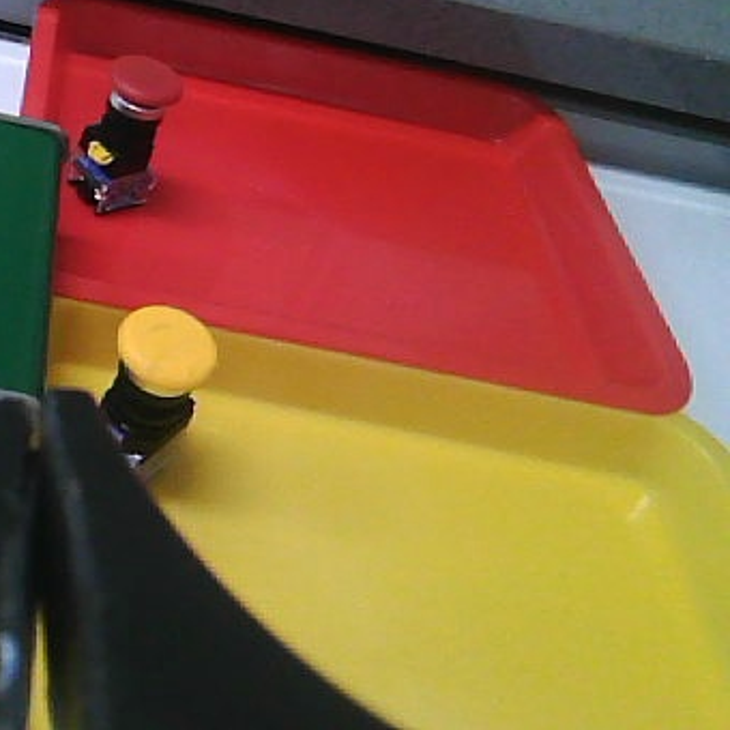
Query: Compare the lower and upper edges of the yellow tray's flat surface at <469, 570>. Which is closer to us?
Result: The lower edge
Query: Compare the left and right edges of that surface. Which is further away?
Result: The right edge
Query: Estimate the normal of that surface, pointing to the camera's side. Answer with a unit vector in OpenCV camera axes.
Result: (0.39, -0.63, -0.67)
